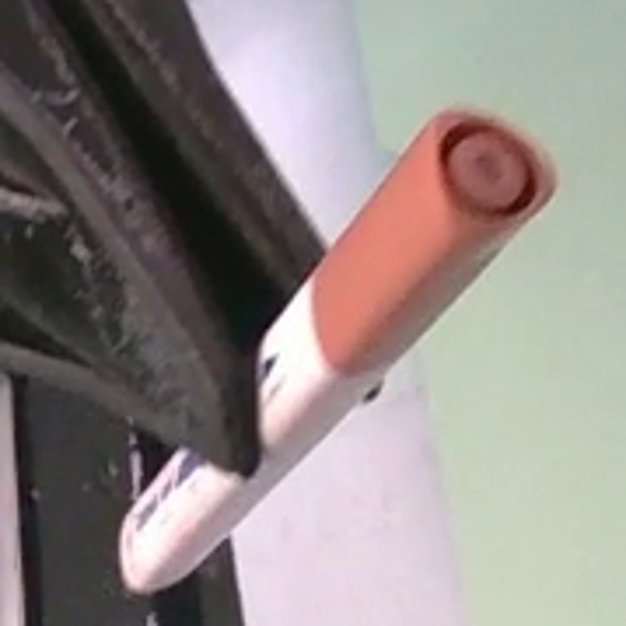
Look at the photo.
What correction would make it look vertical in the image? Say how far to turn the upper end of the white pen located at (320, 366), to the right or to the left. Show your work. Ends: upper (512, 126); lower (139, 593)
Result: turn it left by 39°
